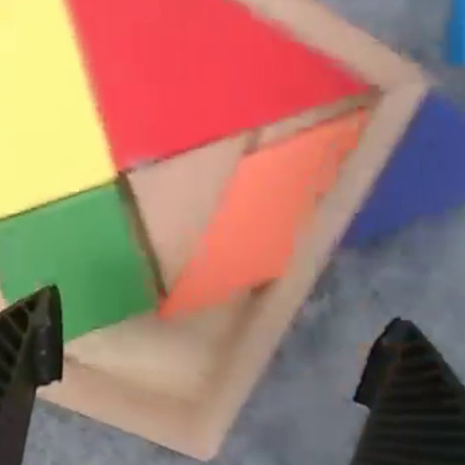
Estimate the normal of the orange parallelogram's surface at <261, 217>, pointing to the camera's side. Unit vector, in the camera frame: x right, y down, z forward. (0.36, 0.25, -0.90)
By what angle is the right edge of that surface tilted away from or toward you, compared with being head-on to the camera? Away by 25 degrees.
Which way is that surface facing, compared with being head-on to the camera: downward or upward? Down.
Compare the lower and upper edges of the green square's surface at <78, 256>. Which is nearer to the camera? Upper.
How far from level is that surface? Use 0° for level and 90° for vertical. 1 degree.
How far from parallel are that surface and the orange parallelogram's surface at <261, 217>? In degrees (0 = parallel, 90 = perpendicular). 1 degree.
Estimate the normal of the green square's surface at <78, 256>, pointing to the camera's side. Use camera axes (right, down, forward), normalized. (0.35, 0.25, -0.90)
